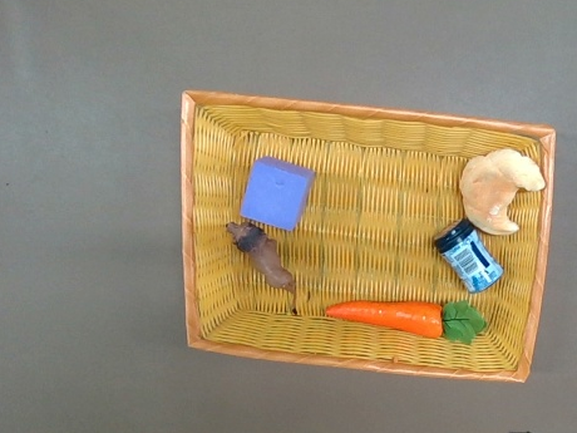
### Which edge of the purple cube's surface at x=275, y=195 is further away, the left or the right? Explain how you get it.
Normal (right, down, forward): (-0.27, 0.08, -0.96)
Result: the left edge

